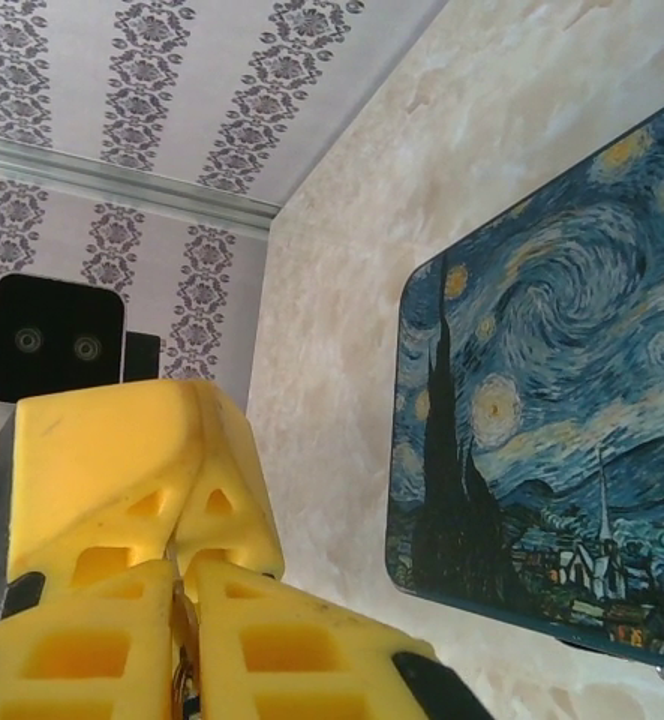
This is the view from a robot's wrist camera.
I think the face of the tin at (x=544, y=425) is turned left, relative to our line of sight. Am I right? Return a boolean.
true

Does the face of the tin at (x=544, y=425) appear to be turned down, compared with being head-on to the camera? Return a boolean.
false

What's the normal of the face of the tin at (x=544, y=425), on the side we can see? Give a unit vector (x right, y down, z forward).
(-0.91, -0.18, -0.38)

